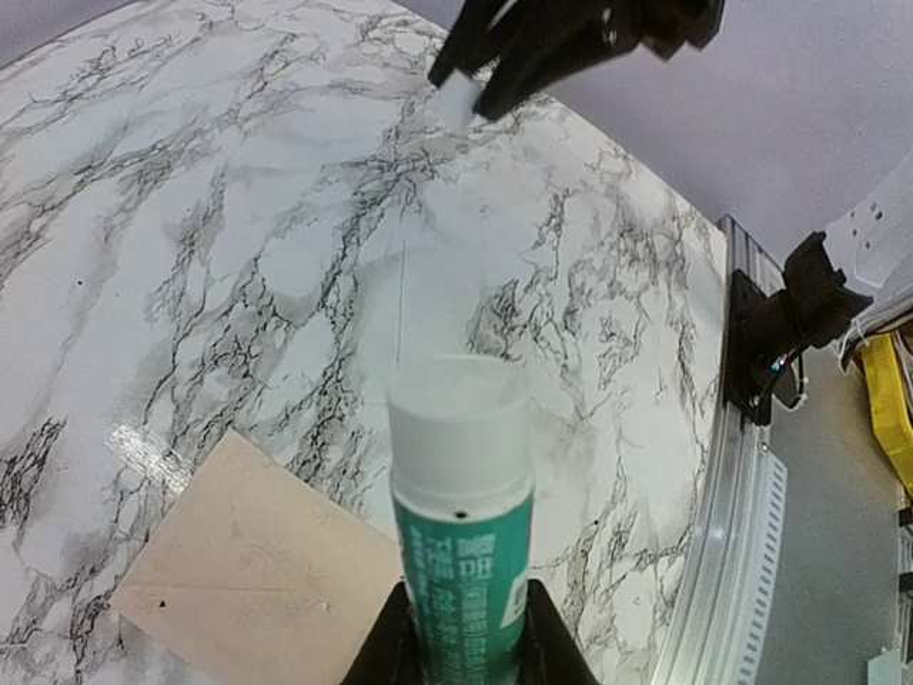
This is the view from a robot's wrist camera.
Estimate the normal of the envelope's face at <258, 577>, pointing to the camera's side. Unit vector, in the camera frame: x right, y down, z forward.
[0.38, -0.44, -0.82]
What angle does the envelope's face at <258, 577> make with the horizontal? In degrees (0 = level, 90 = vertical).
1 degree
